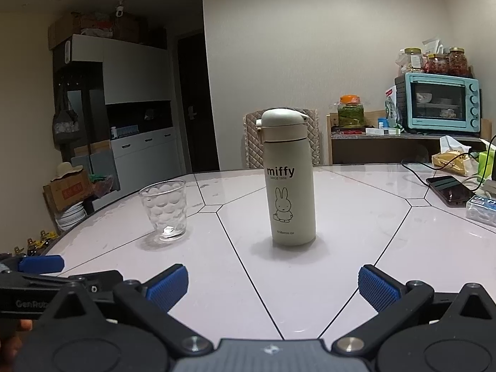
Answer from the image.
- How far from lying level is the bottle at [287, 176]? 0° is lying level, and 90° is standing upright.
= 88°
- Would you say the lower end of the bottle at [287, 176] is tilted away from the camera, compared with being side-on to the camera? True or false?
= true
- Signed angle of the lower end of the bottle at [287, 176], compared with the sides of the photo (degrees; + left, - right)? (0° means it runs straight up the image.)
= -6
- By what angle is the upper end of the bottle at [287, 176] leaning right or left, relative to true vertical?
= 1° left
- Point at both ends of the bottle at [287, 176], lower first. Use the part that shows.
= [294, 245] and [280, 108]
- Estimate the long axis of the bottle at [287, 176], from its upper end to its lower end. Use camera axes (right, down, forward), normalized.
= x=0.15, y=0.96, z=0.24
